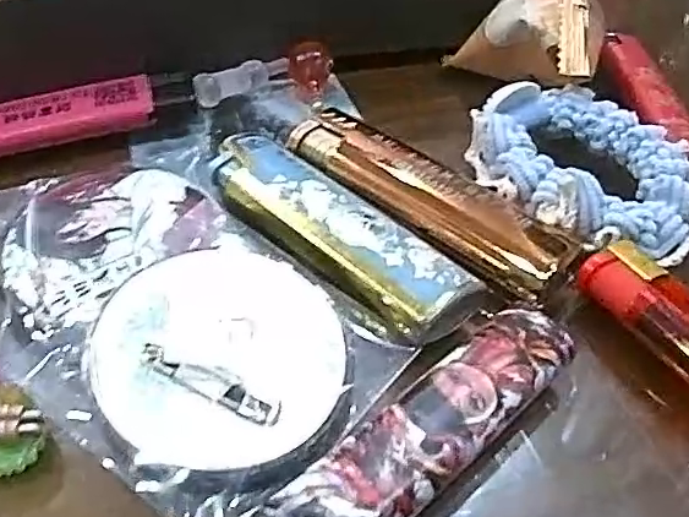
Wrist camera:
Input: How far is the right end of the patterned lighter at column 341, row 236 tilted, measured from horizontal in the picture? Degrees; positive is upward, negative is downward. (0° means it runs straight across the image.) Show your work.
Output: Ends: right column 461, row 326; left column 220, row 148
Result: -36
